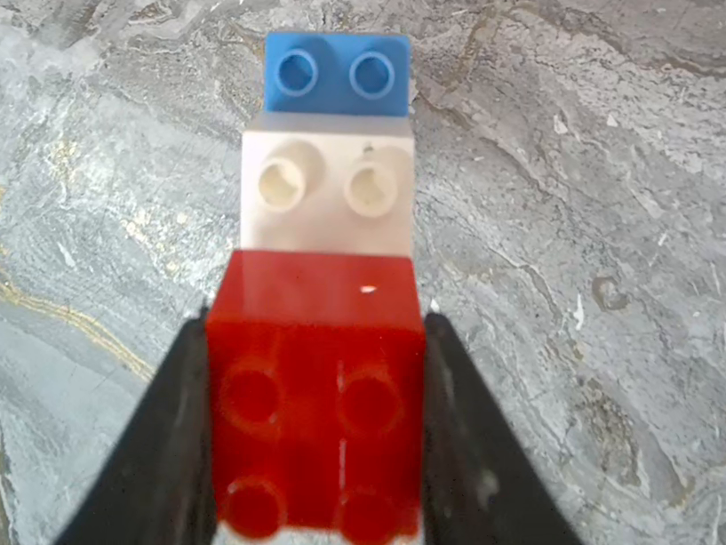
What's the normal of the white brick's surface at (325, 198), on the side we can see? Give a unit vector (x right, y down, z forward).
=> x=-0.03, y=0.46, z=-0.89
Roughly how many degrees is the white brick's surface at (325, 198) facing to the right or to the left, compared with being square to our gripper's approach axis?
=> to the left by 6°
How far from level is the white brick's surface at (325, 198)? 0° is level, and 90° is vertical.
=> 5°
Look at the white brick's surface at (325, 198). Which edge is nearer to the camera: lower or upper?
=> the upper edge
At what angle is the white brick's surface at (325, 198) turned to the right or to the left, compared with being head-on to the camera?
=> to the left by 6°
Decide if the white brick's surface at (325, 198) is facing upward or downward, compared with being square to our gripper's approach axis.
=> upward
